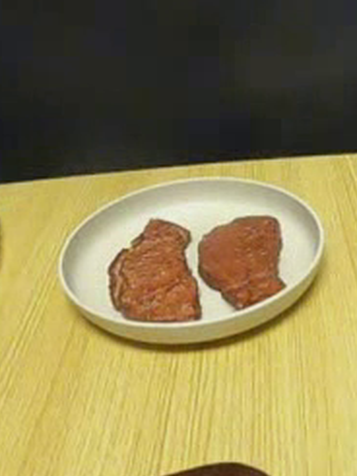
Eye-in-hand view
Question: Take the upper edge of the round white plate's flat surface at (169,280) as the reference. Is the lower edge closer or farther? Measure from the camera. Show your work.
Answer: Normal (right, down, forward): x=-0.20, y=-0.82, z=-0.54
Result: Closer.

